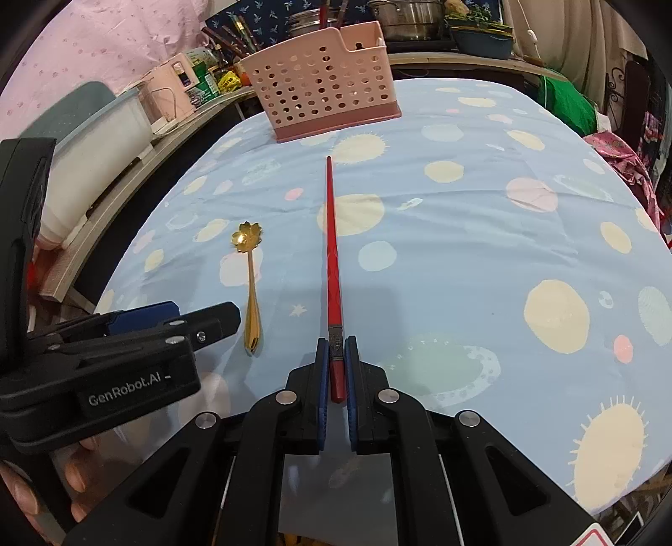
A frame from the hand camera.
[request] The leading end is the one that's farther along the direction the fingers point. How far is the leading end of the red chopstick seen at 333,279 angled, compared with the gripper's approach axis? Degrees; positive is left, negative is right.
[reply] 3
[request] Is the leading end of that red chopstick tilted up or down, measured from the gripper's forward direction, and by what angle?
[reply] Up by 36 degrees.
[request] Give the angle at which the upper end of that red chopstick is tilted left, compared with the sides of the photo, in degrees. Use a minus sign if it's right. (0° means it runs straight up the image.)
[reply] 2
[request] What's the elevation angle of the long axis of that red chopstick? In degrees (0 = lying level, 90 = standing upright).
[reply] 3 degrees.
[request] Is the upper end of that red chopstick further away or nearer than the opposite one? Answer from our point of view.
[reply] Further away.
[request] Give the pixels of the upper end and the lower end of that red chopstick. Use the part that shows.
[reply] 328,156 and 338,403
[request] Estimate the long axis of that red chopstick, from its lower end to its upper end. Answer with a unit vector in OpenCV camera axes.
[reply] (-0.04, -0.75, 0.66)
